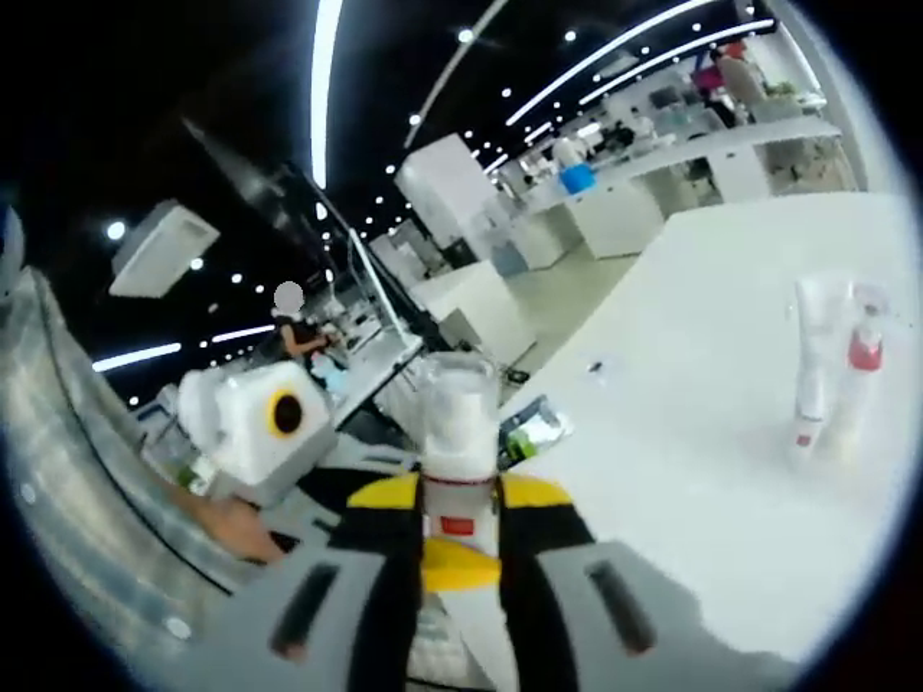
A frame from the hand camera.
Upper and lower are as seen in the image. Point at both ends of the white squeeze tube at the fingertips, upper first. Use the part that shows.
(463, 353) and (458, 556)

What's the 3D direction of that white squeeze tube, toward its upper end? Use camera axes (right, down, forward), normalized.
[0.02, -1.00, -0.05]

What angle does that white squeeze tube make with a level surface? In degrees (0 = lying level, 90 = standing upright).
50 deg

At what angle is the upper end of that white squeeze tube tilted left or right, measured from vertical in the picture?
2 deg right

